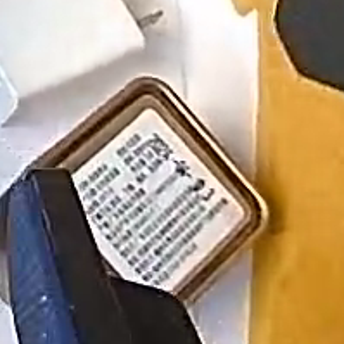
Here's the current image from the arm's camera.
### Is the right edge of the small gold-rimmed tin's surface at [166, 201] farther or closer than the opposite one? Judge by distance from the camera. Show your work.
Normal (right, down, forward): x=0.40, y=-0.31, z=-0.86
Result: farther

